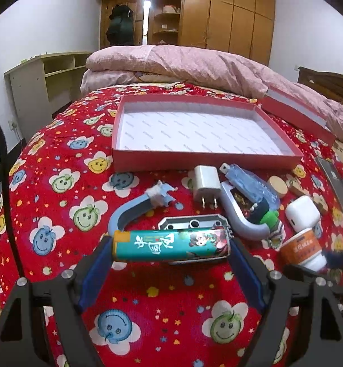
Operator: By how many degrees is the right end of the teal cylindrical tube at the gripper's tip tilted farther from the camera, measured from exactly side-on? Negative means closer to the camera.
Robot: 2
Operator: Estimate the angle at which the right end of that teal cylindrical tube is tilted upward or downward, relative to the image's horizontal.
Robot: upward by 4°
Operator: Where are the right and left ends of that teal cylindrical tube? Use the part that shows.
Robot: 229,239 and 112,248
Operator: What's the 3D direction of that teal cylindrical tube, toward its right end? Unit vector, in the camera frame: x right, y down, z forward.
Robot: (1.00, -0.06, 0.06)
